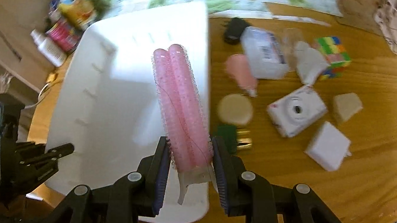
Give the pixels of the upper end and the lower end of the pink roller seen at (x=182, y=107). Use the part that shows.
(x=167, y=46) and (x=198, y=168)
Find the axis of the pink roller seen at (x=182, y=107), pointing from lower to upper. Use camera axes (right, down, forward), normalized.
x=-0.25, y=-0.96, z=0.12
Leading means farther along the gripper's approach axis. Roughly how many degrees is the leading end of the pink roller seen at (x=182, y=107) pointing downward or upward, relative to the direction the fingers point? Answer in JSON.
{"direction": "up", "degrees": 63}
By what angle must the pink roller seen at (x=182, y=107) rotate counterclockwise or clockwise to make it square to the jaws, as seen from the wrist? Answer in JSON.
{"turn": "CW", "degrees": 16}
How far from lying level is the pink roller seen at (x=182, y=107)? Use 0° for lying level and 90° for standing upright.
15 deg
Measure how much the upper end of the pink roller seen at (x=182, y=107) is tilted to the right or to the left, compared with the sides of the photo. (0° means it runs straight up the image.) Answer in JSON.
{"direction": "left", "degrees": 14}
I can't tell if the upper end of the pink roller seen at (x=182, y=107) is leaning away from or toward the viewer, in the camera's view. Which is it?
away
